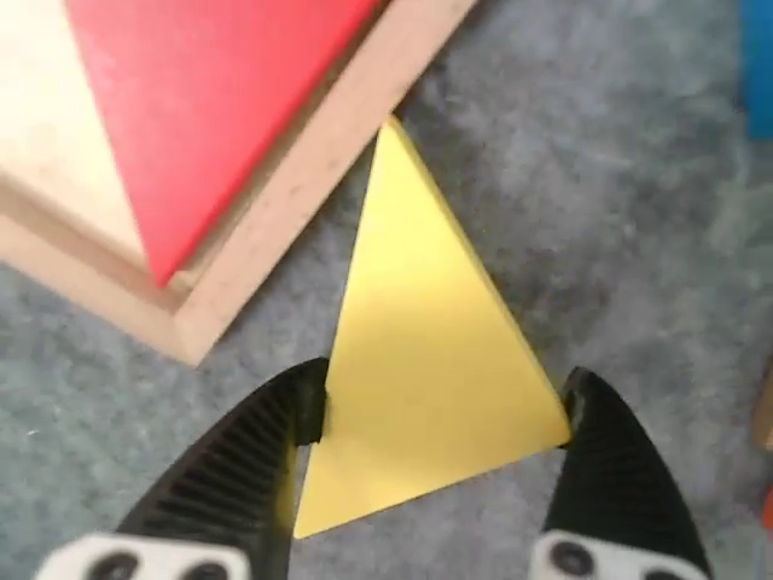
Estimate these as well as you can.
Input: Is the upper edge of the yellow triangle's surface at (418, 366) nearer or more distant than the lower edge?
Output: Nearer
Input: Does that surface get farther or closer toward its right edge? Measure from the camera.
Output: Closer
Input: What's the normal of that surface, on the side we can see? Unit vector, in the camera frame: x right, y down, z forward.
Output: x=-0.25, y=0.39, z=-0.89
